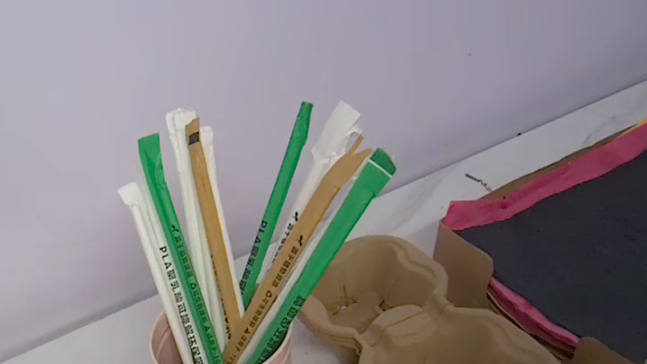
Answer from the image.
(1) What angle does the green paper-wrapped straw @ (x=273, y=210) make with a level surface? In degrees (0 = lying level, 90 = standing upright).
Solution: 59 deg.
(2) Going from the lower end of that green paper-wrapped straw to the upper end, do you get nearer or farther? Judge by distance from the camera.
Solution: Nearer.
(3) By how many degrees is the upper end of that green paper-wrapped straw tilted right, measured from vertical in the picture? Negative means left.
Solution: 19
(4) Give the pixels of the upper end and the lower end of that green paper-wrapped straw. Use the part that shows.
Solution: (x=311, y=102) and (x=240, y=304)
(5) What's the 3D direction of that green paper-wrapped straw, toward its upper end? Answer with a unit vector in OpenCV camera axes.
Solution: [0.34, -0.93, -0.16]
